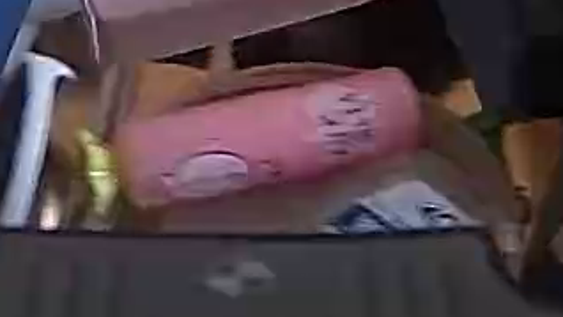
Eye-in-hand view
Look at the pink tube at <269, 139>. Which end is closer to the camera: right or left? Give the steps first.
Ends: left <118, 172>; right <418, 101>
Axis, right to left (right, down, forward): [-0.95, 0.23, -0.23]
Result: left
